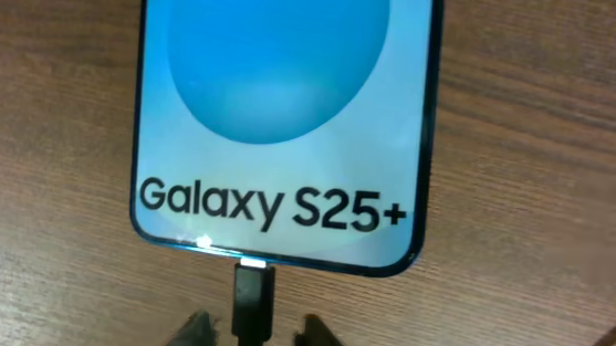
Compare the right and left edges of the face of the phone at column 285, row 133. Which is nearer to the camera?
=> right
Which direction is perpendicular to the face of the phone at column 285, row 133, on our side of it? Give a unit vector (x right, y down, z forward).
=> (-0.18, -0.05, -0.98)
